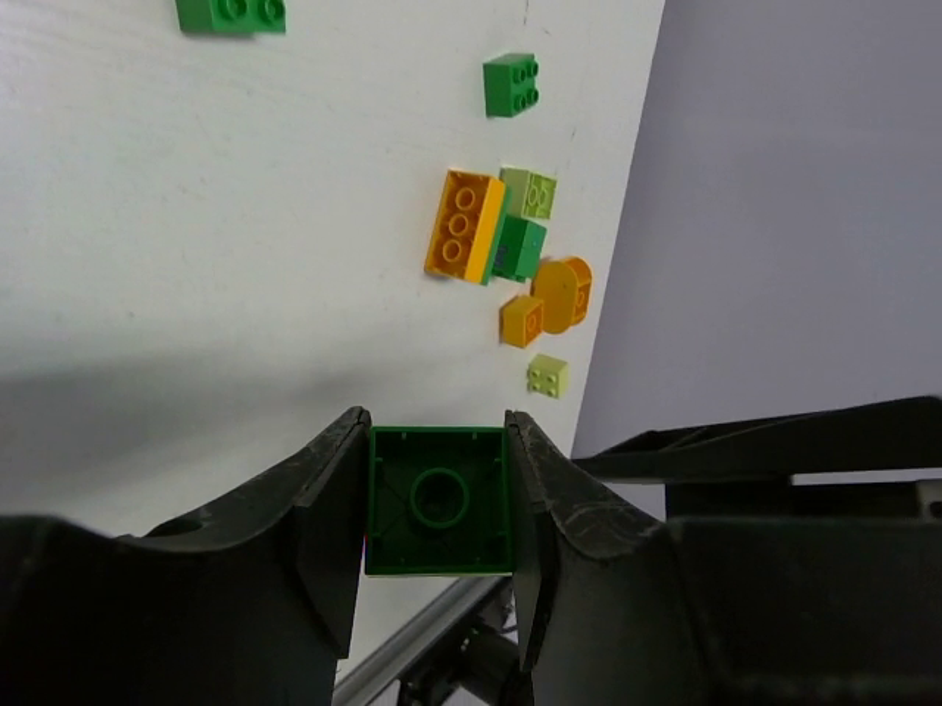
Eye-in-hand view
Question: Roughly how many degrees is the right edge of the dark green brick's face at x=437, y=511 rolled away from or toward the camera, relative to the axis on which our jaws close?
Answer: away by 10 degrees

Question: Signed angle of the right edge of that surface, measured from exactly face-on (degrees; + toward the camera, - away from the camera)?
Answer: -8

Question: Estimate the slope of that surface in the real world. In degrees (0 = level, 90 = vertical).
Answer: 61 degrees

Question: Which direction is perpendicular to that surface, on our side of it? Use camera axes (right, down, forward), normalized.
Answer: [0.18, -0.36, -0.91]

